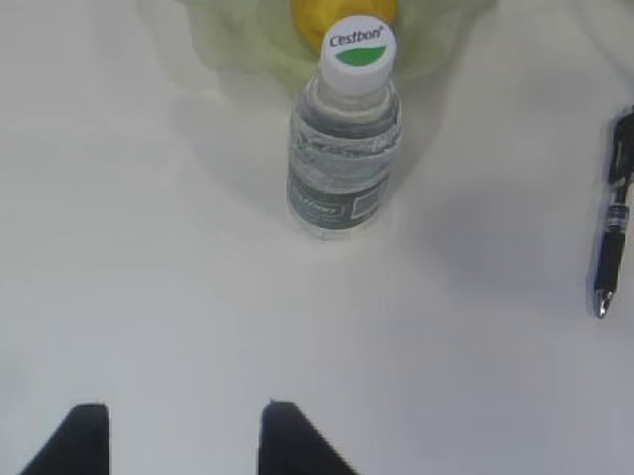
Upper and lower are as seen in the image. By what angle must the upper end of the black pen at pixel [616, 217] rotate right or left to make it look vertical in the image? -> turn it 7 degrees left
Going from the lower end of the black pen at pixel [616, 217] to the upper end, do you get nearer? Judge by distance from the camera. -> nope
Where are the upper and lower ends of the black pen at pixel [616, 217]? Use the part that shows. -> [629, 114] and [603, 317]
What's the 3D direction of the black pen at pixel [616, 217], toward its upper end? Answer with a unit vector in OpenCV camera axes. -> (0.23, -0.90, 0.38)
